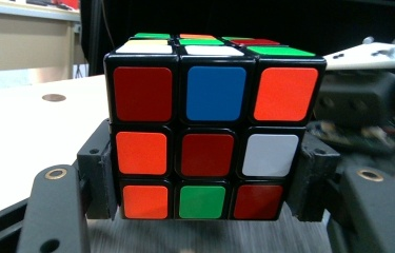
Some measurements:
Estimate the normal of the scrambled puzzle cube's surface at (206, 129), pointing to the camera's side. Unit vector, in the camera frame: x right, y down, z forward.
x=0.11, y=0.41, z=-0.90

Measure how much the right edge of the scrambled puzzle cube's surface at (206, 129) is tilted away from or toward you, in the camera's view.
9 deg away

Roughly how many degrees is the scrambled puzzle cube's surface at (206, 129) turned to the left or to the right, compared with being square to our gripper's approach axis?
1 deg right

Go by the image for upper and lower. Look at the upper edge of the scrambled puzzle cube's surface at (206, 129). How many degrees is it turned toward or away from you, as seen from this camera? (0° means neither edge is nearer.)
25 deg toward

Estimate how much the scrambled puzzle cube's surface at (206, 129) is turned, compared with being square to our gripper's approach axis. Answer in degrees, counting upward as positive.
-7

